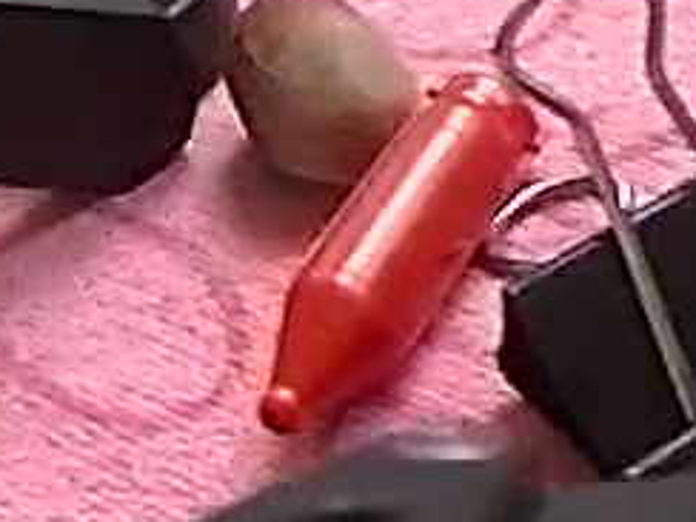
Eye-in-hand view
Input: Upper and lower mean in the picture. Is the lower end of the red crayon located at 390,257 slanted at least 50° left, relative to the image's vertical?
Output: No
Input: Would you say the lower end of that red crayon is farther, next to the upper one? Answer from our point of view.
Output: No
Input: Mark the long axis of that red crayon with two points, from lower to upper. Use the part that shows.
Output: 275,433 and 509,82
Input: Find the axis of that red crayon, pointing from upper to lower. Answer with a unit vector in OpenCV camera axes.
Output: [-0.50, 0.69, -0.53]
